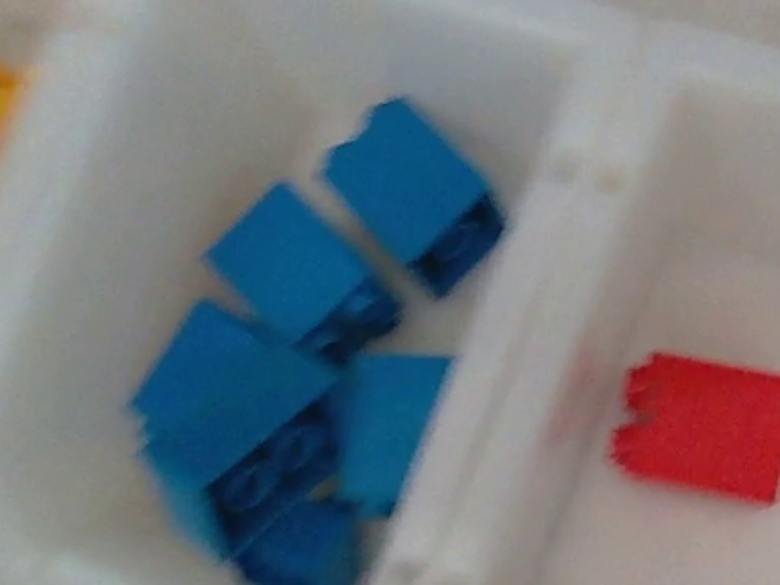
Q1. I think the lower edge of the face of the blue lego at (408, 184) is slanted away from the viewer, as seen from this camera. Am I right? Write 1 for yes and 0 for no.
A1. 0

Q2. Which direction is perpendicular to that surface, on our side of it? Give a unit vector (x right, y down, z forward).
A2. (-0.28, -0.32, -0.90)

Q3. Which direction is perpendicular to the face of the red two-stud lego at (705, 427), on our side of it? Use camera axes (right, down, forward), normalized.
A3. (-0.33, -0.29, -0.90)

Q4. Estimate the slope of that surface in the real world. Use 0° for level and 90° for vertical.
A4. 0°.

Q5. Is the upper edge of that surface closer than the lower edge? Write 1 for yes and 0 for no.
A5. 0

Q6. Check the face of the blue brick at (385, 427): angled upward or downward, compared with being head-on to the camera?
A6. Up.

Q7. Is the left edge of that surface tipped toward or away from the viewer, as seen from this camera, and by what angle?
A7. 19° away.

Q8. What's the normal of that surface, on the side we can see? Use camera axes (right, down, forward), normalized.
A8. (-0.31, -0.32, -0.90)

